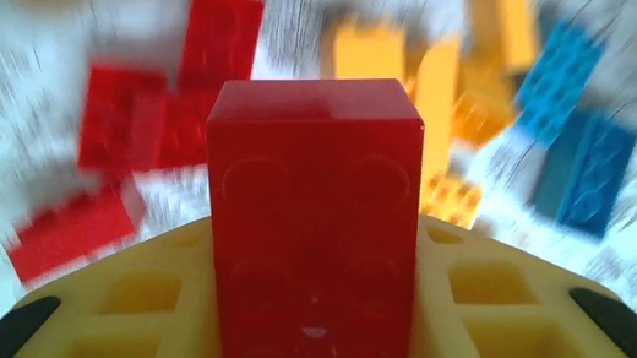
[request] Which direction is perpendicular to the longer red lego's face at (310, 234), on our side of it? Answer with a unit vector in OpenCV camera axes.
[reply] [0.04, 0.41, -0.91]
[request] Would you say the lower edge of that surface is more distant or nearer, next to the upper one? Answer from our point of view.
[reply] more distant
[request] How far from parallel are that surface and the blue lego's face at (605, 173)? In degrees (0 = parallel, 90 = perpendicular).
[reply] 13 degrees
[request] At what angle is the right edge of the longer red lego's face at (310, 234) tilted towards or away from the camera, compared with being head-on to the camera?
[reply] away from the camera by 1 degree
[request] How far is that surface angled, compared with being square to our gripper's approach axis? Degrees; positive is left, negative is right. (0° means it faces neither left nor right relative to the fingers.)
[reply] -1
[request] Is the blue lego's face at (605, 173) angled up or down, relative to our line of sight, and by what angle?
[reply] down by 15 degrees
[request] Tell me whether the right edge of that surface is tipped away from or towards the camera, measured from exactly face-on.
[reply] away from the camera
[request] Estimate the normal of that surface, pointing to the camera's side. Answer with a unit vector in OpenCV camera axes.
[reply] [0.17, 0.25, -0.95]
